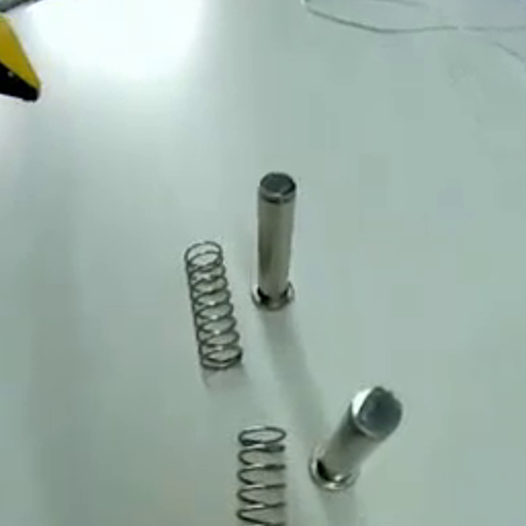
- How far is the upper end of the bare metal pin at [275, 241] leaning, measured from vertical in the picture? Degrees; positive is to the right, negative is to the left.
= 2
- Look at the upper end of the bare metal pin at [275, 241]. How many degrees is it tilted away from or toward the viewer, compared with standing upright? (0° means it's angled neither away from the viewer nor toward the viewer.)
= 0°
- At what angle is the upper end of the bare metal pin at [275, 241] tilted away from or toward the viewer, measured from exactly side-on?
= toward by 50°
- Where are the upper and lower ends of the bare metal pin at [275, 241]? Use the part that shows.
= [278, 172] and [272, 310]
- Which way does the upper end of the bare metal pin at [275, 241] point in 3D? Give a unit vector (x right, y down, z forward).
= (0.00, -0.63, -0.78)
